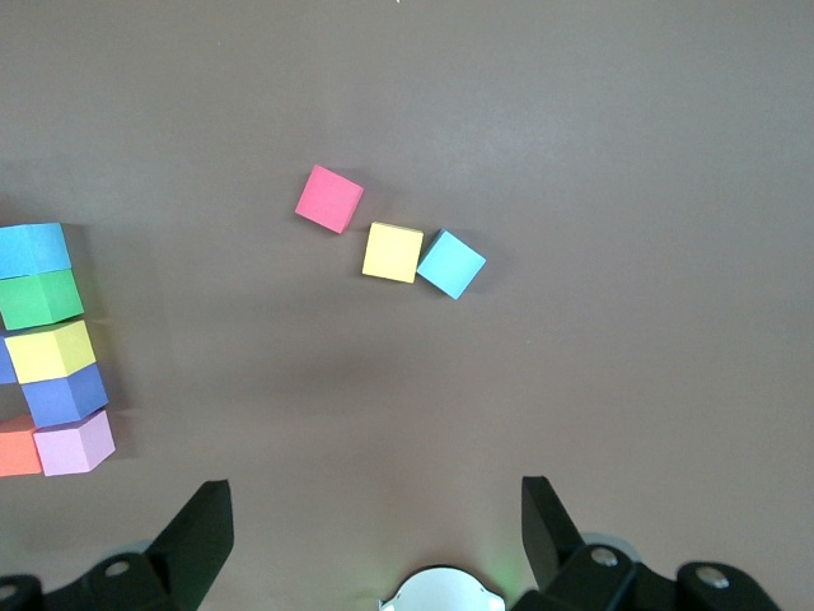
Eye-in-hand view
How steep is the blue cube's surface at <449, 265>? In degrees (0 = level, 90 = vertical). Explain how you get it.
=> Normal (right, down, forward): x=-0.02, y=0.20, z=-0.98
Up: x=-0.02, y=0.20, z=-0.98
Result: 0 degrees.
